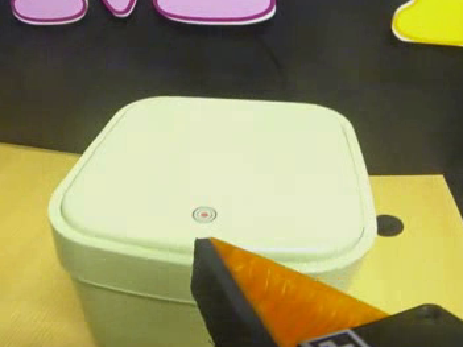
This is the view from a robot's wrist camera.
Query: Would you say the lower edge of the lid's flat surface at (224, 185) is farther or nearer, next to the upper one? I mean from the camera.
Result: nearer
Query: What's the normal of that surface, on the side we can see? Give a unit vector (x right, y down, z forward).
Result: [0.03, -0.79, -0.62]
